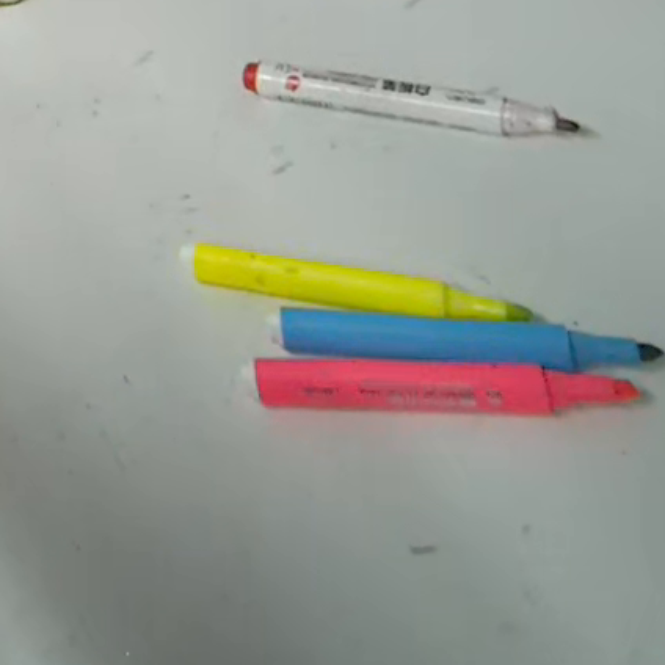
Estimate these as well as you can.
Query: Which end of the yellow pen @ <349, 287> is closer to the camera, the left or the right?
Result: the right end
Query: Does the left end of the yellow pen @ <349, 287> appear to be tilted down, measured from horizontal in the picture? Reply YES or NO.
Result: NO
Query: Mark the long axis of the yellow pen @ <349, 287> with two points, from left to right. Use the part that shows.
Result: <188, 264> and <532, 313>
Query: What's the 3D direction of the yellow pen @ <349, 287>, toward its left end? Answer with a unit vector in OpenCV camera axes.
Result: [-0.99, -0.07, 0.16]
